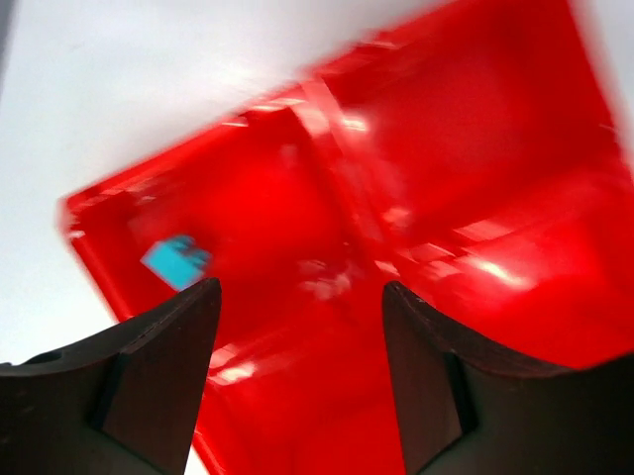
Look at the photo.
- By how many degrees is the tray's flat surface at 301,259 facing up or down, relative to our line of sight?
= down by 12 degrees
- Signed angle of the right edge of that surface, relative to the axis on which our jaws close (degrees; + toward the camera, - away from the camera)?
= -1
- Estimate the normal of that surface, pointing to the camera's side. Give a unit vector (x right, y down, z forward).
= [0.02, 0.15, -0.99]
